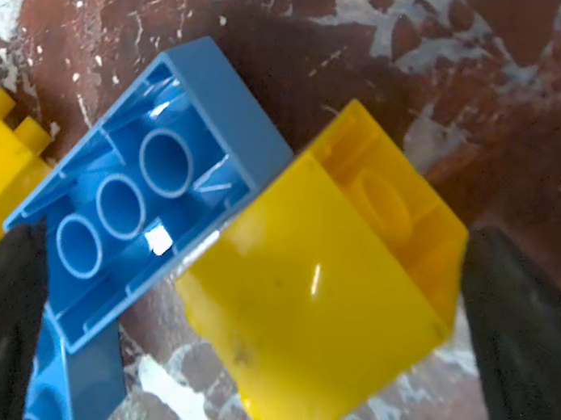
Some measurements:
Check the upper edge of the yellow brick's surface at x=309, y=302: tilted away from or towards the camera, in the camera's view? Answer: towards
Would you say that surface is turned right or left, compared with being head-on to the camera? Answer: left
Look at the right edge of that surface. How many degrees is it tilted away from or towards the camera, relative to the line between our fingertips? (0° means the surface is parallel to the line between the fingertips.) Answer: 25 degrees towards
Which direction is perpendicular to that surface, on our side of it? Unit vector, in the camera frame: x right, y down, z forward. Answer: x=-0.36, y=0.37, z=-0.86
